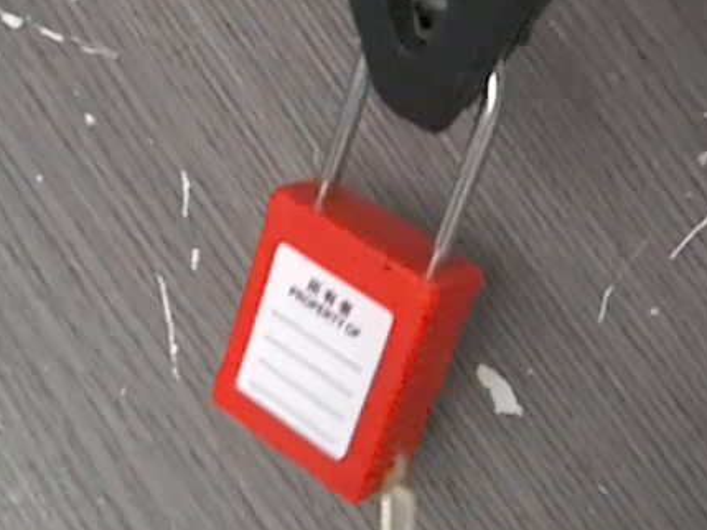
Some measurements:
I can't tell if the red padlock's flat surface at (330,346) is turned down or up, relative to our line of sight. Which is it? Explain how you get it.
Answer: Normal (right, down, forward): [-0.37, 0.07, -0.93]
Result: down
